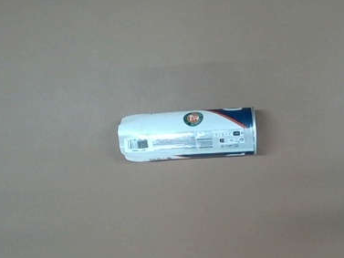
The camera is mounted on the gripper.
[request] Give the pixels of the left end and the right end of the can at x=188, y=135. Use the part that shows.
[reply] x=118, y=141 and x=256, y=130
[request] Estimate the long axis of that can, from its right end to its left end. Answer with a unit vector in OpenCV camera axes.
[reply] [-0.97, 0.09, 0.21]
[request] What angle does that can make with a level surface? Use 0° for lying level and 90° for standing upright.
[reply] 1°
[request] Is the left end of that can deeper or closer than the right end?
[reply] Deeper
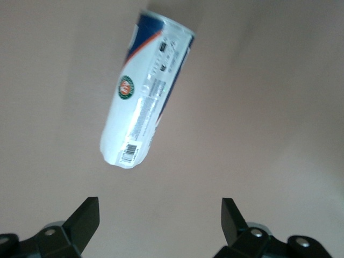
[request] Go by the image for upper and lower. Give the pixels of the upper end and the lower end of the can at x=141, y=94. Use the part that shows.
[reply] x=170, y=18 and x=114, y=166
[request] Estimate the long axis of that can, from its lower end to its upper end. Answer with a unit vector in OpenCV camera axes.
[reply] [0.39, -0.84, -0.37]
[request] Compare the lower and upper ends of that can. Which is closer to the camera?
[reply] The upper end
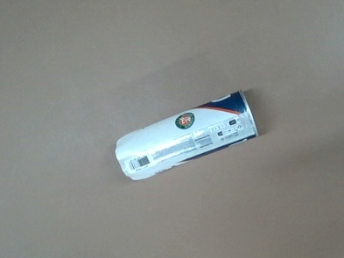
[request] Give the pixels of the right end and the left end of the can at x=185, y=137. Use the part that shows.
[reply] x=250, y=109 and x=120, y=166
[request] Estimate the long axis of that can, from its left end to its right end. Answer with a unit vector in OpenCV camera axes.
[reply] [0.89, -0.40, -0.20]
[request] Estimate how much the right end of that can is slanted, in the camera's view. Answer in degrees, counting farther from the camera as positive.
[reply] -10
